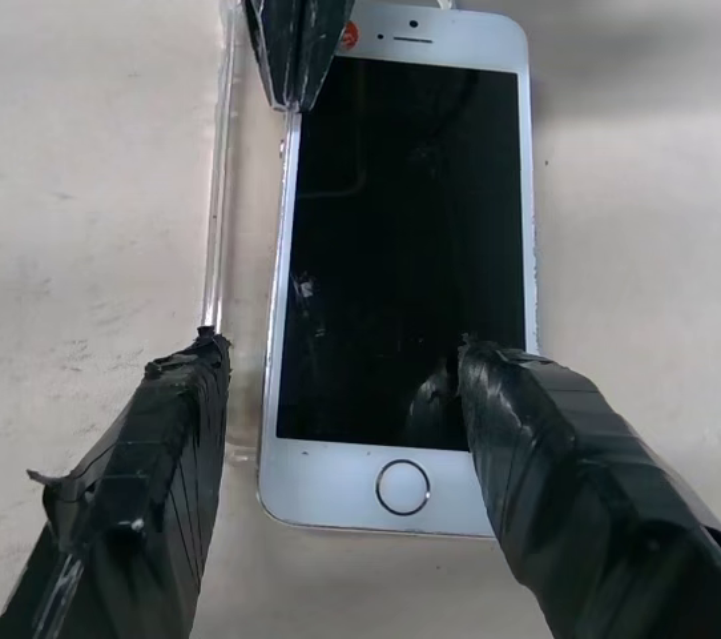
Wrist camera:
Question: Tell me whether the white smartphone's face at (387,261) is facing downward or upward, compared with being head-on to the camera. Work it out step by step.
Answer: Normal (right, down, forward): x=0.16, y=-0.24, z=-0.96
Result: up

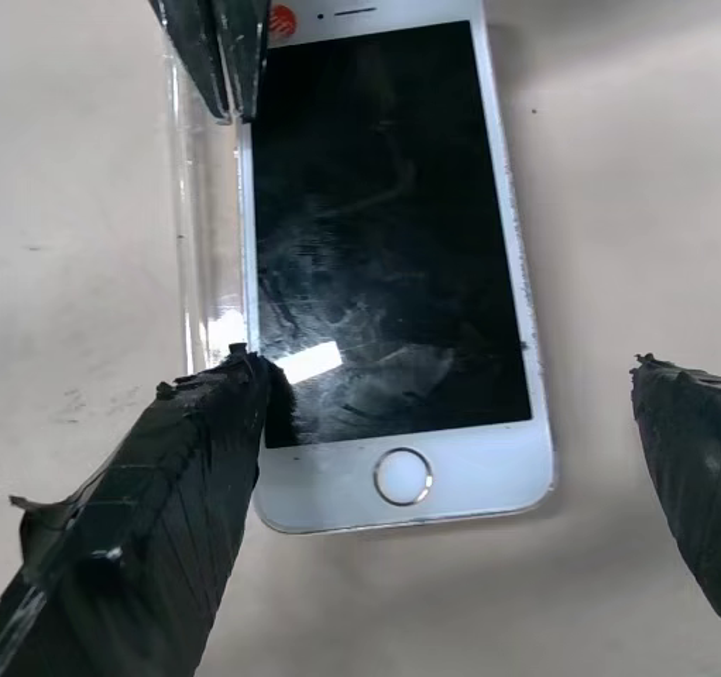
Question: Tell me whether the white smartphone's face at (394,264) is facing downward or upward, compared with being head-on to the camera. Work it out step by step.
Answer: Normal (right, down, forward): x=-0.13, y=-0.23, z=-0.96
Result: up

